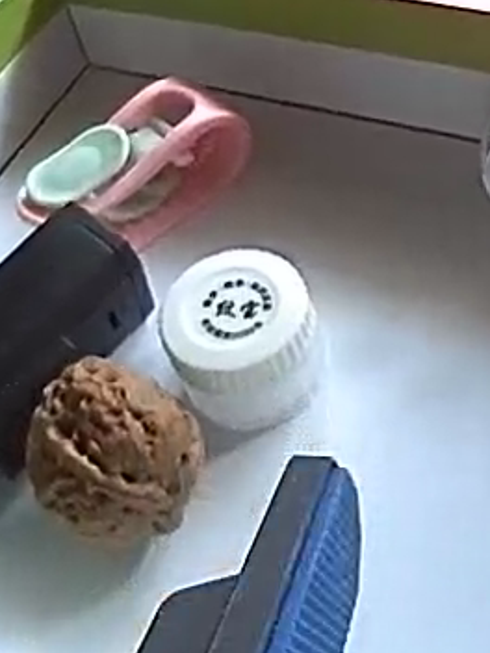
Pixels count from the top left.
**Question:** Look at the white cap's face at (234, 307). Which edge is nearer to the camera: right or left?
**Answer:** the right edge

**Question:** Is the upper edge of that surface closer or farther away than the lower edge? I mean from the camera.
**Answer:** farther away

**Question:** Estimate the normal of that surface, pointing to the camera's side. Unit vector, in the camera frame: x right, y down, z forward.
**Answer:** x=-0.23, y=-0.59, z=-0.78

